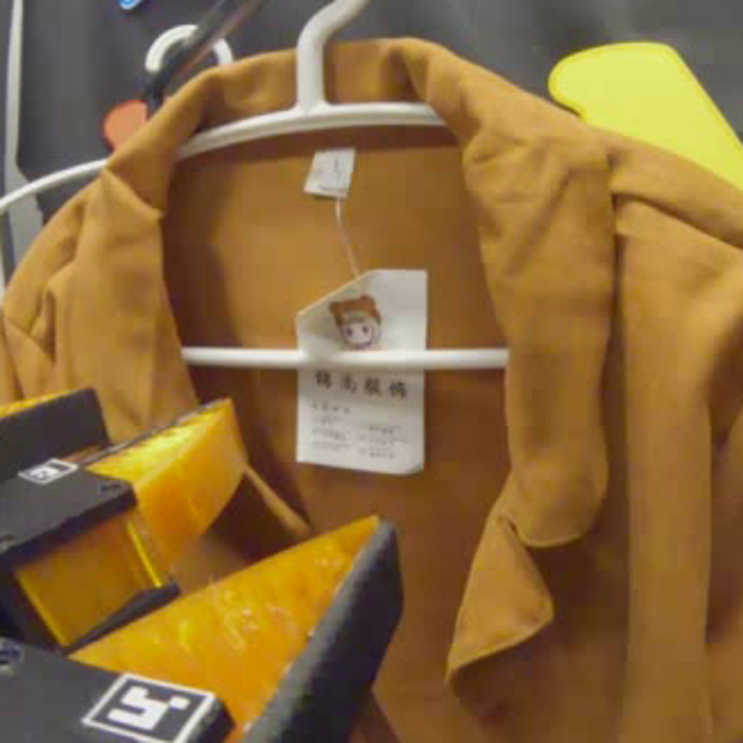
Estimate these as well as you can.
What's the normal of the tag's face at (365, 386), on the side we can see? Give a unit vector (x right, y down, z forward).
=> [-0.37, 0.29, -0.88]
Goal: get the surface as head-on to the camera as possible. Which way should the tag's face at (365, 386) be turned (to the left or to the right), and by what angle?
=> Turn it 23° right
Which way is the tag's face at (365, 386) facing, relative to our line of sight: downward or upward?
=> Down
